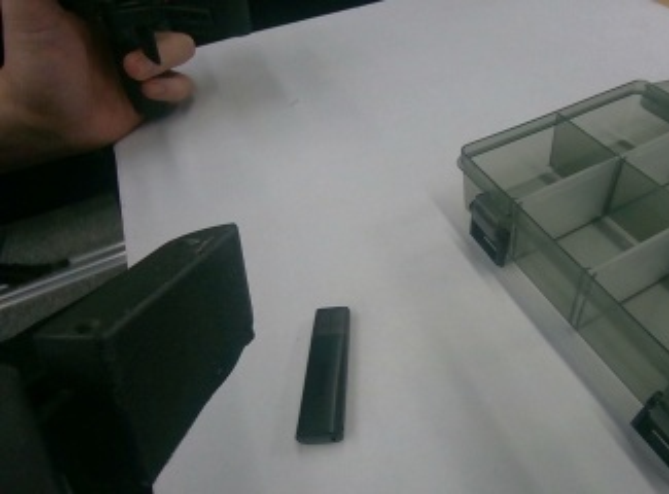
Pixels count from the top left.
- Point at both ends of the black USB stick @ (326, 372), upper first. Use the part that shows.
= (333, 306) and (318, 444)
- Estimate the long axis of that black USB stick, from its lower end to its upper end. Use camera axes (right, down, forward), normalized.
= x=0.09, y=-0.74, z=0.67
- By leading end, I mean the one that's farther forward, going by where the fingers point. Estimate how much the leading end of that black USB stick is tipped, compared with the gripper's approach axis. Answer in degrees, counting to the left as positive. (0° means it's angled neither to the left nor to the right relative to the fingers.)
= 4
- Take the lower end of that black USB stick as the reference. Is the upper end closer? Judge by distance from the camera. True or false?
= false
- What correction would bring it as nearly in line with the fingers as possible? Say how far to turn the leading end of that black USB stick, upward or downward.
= turn it 30 degrees down
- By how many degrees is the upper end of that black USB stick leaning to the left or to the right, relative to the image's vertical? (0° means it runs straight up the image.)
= 6 degrees right
